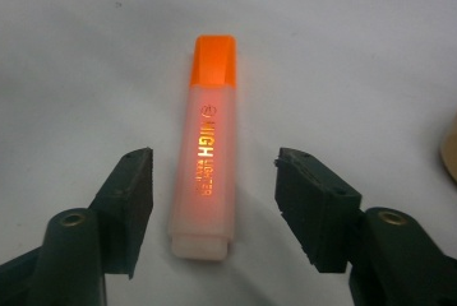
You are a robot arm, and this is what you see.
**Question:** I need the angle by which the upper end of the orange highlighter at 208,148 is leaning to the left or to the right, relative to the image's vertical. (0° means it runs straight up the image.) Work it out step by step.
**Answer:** Ends: upper 216,35; lower 201,259
Result: 4 degrees to the right

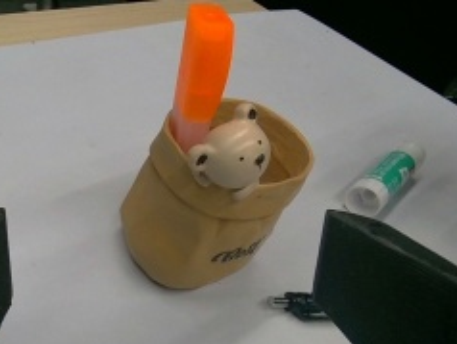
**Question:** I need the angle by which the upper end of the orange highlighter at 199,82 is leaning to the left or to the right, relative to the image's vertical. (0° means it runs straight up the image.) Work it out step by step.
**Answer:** Ends: upper 217,5; lower 184,152
Result: 13 degrees to the right

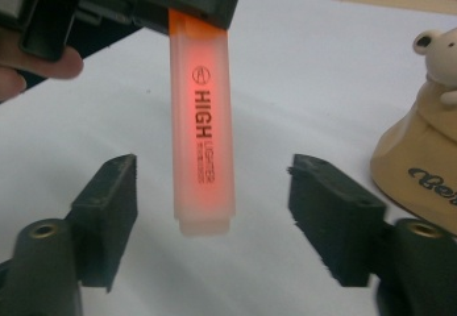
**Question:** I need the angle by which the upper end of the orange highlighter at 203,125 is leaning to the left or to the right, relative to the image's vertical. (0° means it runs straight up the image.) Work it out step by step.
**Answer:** Ends: upper 196,8; lower 209,234
Result: 4 degrees to the left

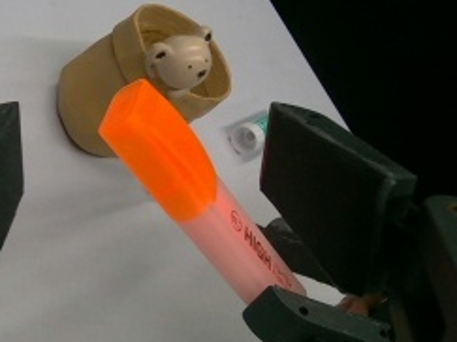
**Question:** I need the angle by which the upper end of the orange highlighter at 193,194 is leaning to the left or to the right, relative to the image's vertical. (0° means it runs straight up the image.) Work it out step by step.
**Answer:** Ends: upper 115,93; lower 283,310
Result: 38 degrees to the left

